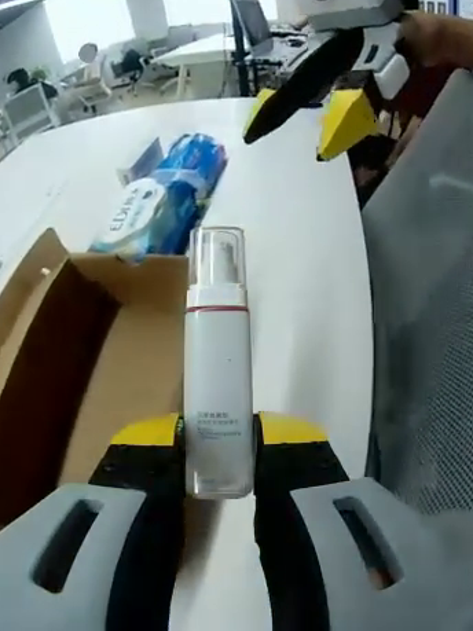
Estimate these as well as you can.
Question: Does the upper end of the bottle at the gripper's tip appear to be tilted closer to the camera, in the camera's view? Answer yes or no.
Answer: no

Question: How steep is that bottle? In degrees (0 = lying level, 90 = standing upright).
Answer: 13 deg

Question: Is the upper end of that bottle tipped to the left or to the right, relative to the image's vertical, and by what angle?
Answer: 1 deg to the left

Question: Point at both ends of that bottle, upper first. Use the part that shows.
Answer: x=214, y=227 and x=218, y=498

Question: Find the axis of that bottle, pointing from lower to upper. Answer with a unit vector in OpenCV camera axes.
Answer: [-0.04, -0.95, 0.30]

